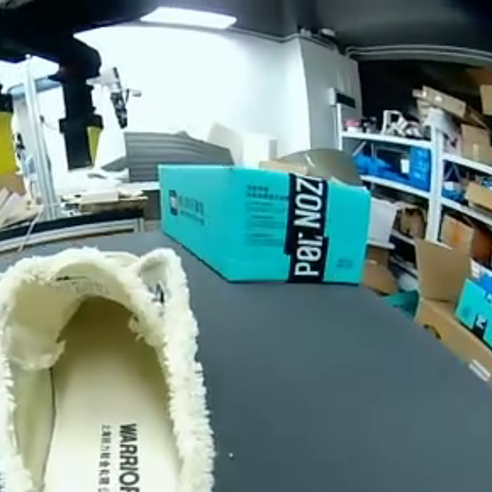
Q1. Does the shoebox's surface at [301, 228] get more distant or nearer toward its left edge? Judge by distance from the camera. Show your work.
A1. Normal (right, down, forward): [0.42, 0.24, -0.87]
Result: Nearer

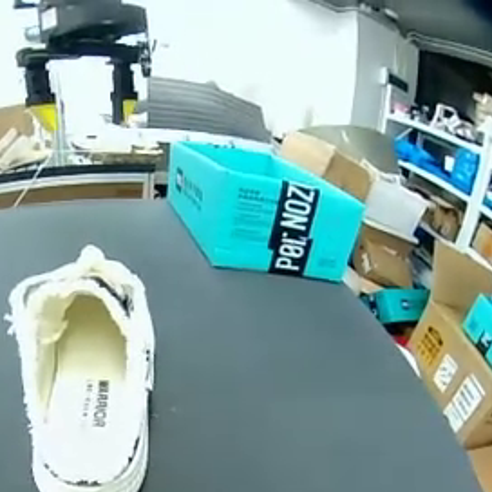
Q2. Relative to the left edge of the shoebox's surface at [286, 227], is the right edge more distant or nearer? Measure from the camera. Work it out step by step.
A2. Normal (right, down, forward): [0.33, 0.40, -0.85]
Result: More distant

